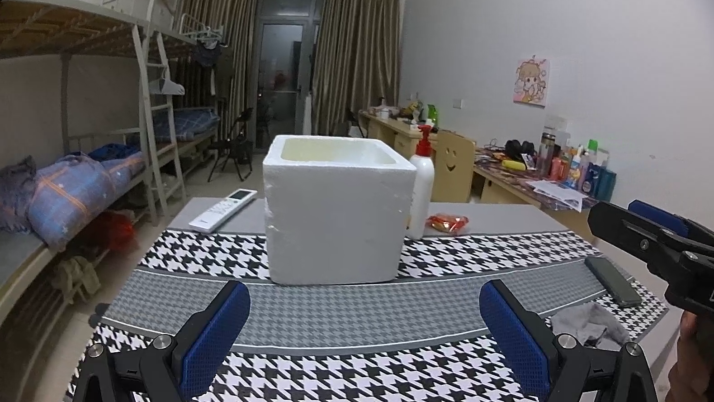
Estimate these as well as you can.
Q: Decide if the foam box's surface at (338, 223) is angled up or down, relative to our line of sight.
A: Down.
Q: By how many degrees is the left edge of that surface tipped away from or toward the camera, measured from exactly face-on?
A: 9 degrees toward.
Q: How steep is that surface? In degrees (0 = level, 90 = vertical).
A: 89 degrees.
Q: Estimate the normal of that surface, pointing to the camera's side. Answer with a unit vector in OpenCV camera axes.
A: x=0.19, y=0.40, z=-0.90
